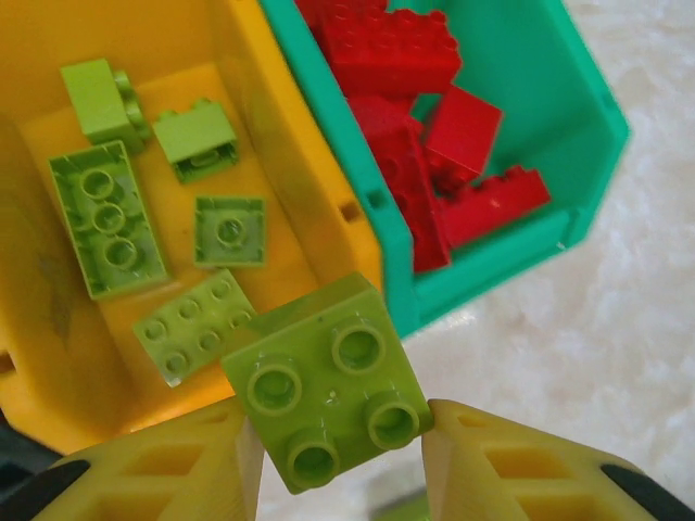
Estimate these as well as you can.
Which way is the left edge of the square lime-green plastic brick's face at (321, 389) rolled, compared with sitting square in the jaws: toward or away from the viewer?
Toward the viewer
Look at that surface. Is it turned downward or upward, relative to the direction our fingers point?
Upward
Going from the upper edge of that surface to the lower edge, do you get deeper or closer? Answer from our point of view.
Deeper
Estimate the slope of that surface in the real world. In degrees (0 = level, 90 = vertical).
15 deg
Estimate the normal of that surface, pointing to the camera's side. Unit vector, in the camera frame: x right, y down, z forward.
[0.16, 0.14, -0.98]
